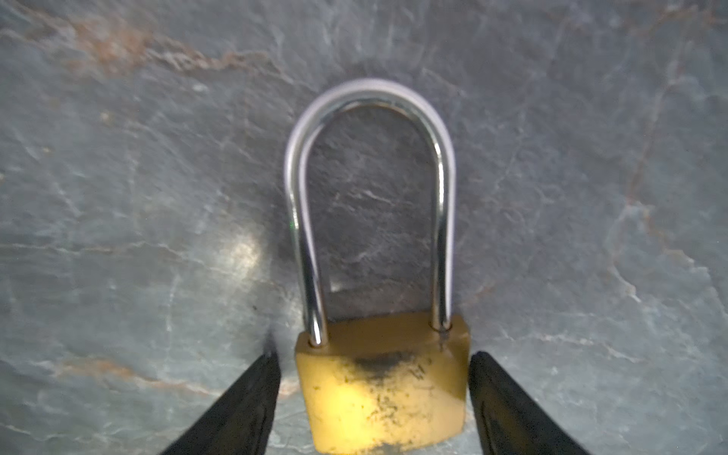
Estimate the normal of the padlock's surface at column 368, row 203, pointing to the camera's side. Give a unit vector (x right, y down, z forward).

[0.07, 0.37, -0.93]

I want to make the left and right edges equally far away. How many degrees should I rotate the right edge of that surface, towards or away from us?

Turn it 5 degrees towards us.

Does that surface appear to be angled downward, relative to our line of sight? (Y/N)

Y

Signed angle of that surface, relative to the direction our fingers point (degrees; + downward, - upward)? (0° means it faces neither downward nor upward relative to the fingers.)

-5

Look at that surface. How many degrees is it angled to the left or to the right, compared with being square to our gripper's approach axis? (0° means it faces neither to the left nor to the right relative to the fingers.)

4 degrees right.

